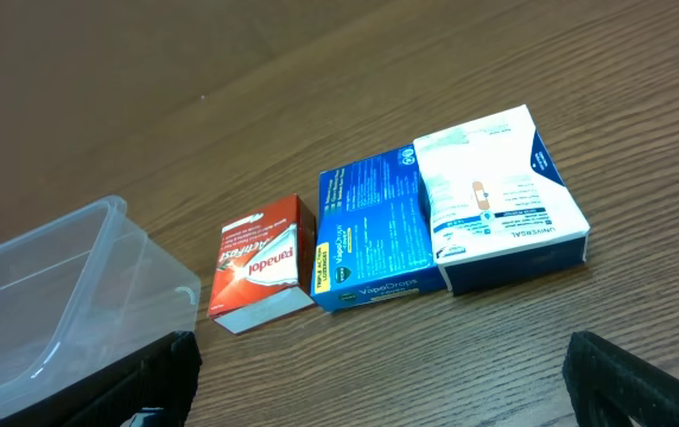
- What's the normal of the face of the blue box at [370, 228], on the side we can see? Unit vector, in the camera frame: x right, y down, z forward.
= [-0.42, -0.60, -0.68]
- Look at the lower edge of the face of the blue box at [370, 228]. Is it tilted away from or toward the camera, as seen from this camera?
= Toward the camera.
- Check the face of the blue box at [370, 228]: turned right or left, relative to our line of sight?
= Left.
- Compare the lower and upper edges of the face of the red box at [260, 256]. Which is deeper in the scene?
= The upper edge.
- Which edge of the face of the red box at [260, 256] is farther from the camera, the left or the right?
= The left edge.
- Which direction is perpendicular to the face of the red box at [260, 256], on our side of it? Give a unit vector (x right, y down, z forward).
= [-0.44, -0.58, -0.68]
